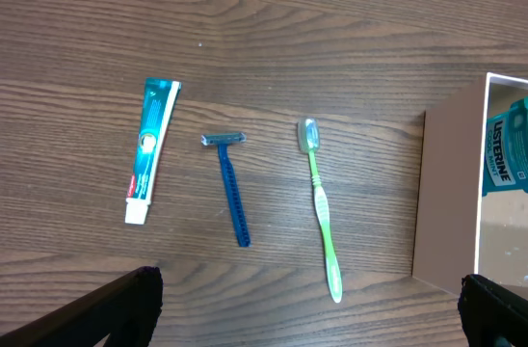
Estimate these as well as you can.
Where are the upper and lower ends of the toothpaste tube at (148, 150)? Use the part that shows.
(164, 77) and (133, 223)

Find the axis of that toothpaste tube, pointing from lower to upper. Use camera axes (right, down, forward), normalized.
x=0.12, y=-0.97, z=0.21

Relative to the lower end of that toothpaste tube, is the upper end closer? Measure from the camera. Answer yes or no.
No.

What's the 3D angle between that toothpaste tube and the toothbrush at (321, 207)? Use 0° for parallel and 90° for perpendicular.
18 degrees.

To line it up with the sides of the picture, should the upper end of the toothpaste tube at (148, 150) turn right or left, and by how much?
Turn it 12 degrees left.

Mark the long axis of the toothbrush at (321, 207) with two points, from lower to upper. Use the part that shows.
(339, 302) and (304, 118)

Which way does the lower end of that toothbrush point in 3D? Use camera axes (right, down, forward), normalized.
x=0.17, y=0.98, z=-0.11

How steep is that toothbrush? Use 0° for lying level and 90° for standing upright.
1 degree.

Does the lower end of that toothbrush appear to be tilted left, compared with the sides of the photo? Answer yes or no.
No.

